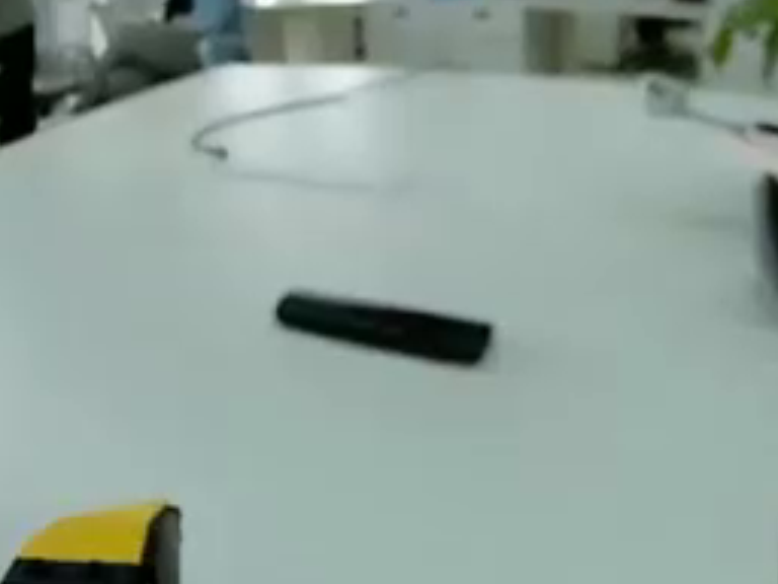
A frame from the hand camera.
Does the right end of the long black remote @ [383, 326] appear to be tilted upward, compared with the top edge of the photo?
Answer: No.
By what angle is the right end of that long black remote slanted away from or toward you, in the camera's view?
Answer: 22° toward.
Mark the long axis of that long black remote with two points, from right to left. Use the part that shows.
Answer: [489, 344] and [277, 306]
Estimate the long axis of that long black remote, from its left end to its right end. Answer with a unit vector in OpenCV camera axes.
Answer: (0.92, 0.14, -0.37)
